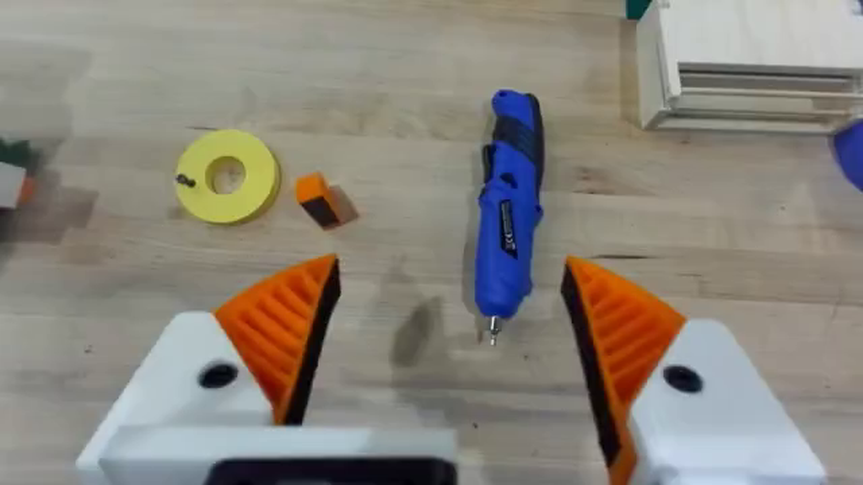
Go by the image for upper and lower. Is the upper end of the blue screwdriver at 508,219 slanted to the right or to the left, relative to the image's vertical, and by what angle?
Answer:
7 degrees to the right
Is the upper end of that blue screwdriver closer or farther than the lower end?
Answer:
farther
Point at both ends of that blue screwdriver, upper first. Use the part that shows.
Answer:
524,91 and 492,344
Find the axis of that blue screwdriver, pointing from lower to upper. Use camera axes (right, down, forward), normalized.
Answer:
x=0.16, y=-0.96, z=0.23
